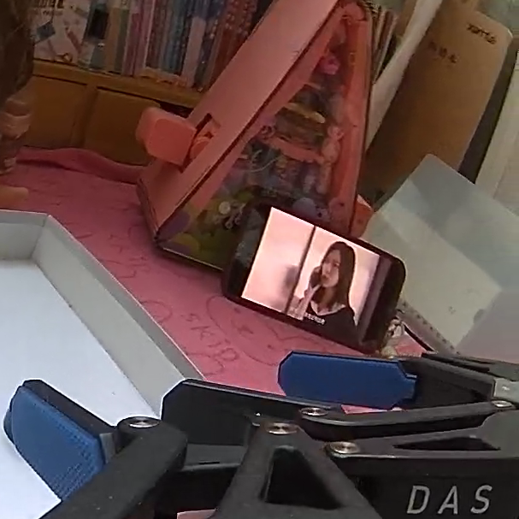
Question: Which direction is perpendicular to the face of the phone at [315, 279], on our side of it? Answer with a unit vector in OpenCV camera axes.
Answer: (0.34, 0.12, -0.93)

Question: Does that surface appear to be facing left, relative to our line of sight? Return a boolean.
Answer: False

